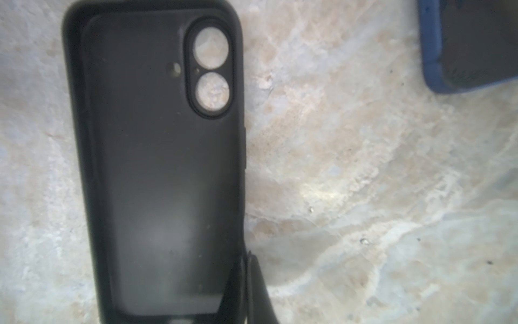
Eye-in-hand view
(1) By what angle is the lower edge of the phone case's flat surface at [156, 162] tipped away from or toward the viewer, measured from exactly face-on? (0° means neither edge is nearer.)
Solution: 11° away
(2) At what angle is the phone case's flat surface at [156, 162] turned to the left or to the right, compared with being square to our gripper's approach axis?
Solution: 2° left
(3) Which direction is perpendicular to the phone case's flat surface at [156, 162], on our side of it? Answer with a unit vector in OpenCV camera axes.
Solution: [0.05, 0.17, -0.98]
